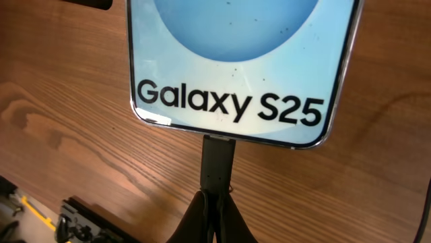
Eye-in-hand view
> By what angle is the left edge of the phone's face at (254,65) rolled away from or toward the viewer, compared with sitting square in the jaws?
away by 12 deg
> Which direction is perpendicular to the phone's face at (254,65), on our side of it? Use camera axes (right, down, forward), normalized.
(-0.21, 0.30, -0.93)
